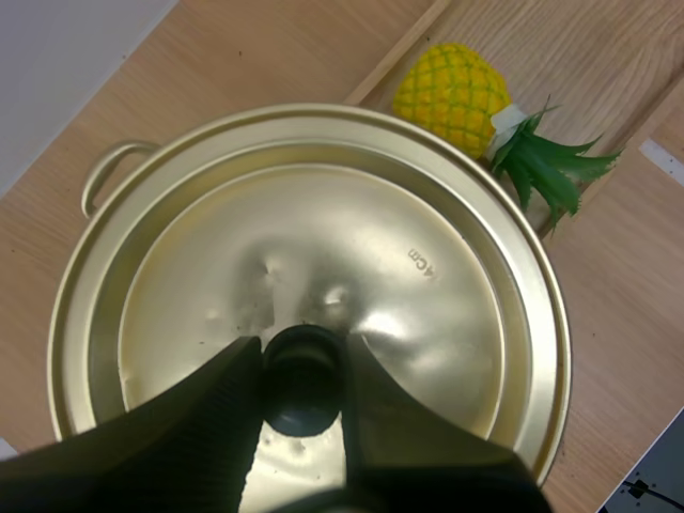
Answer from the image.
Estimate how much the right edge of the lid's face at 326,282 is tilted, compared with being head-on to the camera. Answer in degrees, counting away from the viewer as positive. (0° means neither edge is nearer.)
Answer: -5
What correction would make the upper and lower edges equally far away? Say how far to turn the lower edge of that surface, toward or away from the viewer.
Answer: Turn it 5 deg toward the viewer
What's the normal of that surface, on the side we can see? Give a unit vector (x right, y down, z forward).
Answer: x=-0.04, y=0.02, z=-1.00
